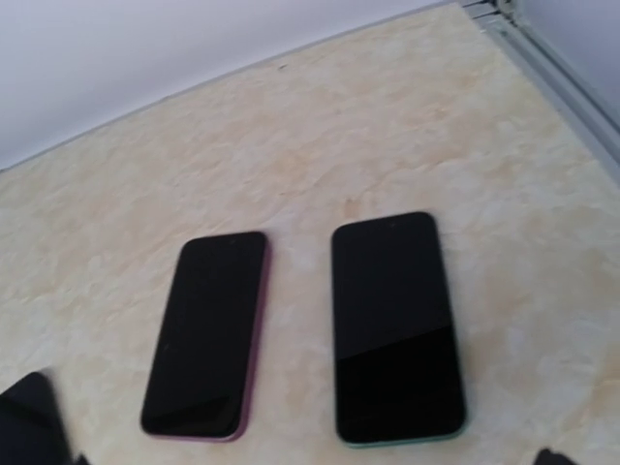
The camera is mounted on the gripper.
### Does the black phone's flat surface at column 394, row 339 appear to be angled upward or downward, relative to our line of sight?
upward

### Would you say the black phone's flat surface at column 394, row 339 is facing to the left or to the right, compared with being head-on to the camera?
to the left

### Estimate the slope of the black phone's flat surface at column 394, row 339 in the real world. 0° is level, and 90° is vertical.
2 degrees

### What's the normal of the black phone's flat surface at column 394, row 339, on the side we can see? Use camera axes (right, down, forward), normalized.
x=-0.30, y=-0.59, z=-0.75

